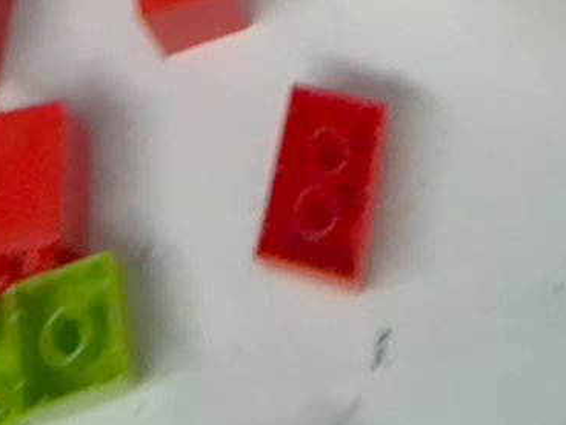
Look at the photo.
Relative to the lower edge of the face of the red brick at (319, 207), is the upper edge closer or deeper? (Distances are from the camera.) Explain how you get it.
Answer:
Normal (right, down, forward): x=-0.05, y=-0.15, z=-0.99
Result: Deeper.
